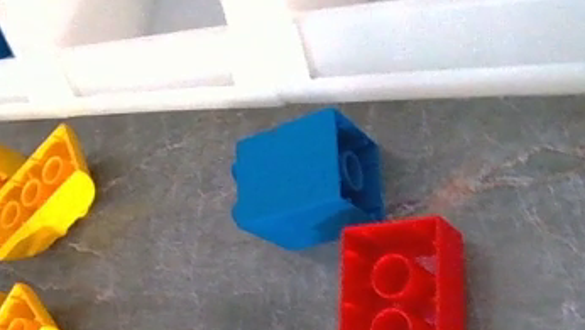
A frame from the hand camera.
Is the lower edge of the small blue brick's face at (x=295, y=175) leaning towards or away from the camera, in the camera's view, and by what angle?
towards the camera by 24 deg
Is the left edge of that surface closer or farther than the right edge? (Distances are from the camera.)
farther
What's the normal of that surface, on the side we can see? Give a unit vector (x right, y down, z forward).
x=-0.54, y=-0.35, z=-0.76
